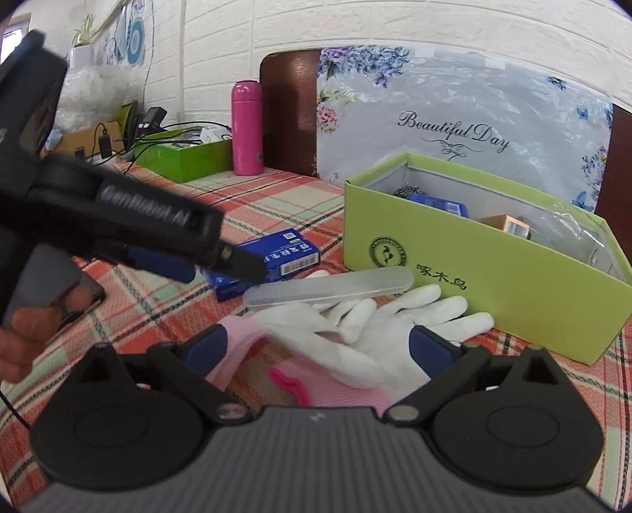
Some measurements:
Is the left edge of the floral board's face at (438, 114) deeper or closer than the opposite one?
Deeper

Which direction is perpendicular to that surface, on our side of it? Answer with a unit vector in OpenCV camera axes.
(-0.60, 0.40, -0.70)

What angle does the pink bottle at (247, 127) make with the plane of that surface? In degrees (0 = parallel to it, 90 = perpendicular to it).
2 degrees

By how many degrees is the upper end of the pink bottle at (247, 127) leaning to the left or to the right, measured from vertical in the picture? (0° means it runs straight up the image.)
To the left by 1 degree

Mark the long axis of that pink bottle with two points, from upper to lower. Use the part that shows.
(247, 80) and (248, 175)

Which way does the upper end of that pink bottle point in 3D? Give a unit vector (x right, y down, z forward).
(0.02, -0.88, -0.48)

